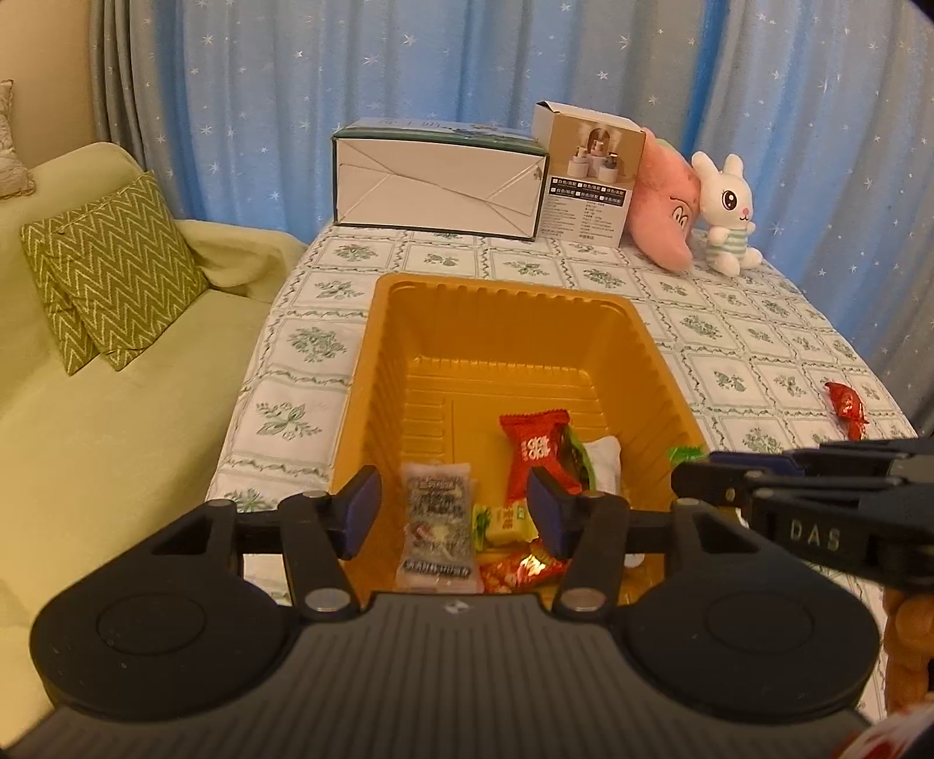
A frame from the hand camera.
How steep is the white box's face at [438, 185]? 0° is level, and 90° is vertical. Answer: 85 degrees
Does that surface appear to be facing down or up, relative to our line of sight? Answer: down
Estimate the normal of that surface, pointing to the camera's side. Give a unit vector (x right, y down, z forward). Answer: [0.03, 0.62, -0.79]
